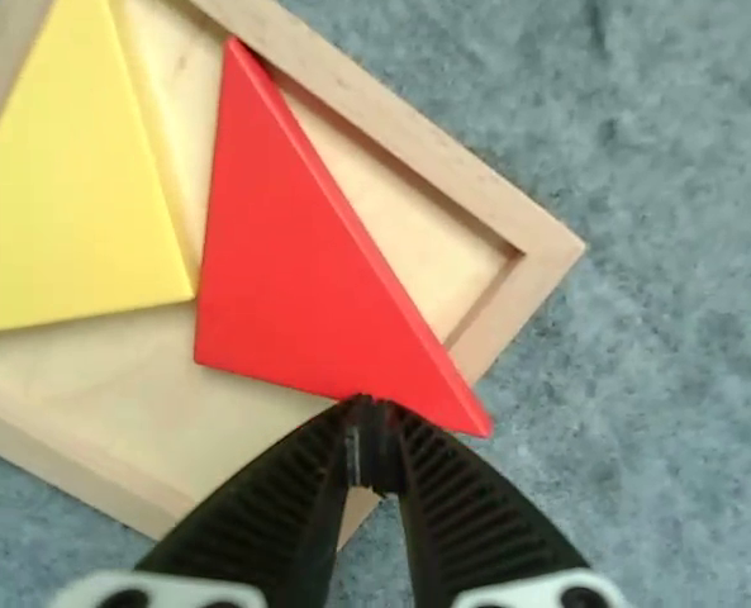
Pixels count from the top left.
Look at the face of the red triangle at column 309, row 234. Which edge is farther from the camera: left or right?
left
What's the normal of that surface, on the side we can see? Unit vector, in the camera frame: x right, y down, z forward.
x=-0.17, y=0.23, z=-0.96
